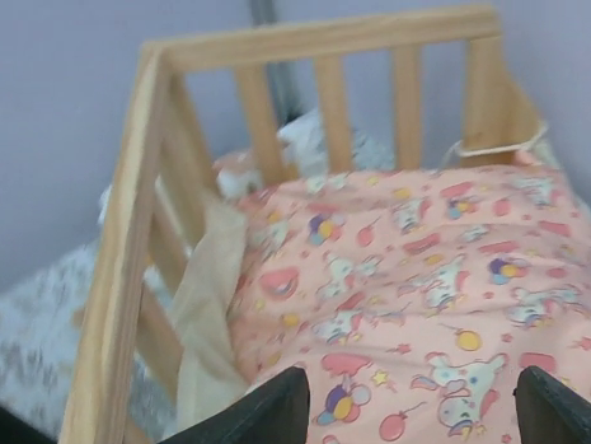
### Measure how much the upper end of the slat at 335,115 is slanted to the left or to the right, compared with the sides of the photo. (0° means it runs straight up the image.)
To the left by 8°

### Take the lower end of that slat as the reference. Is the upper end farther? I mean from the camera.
Nope

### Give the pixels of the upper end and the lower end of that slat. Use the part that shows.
327,56 and 343,171

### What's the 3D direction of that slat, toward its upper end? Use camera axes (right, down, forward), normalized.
(-0.17, -0.77, -0.61)

